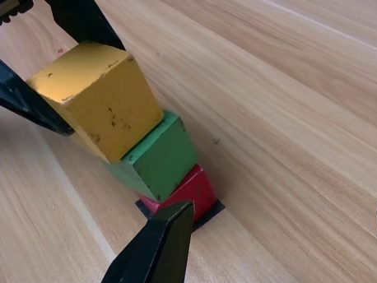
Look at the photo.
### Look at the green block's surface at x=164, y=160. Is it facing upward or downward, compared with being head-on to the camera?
Down

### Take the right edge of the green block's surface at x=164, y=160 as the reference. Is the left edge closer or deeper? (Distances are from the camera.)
Closer

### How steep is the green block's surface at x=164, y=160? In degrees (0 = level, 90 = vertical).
90 deg

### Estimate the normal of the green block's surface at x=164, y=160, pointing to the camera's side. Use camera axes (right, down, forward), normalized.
[0.70, 0.31, -0.64]

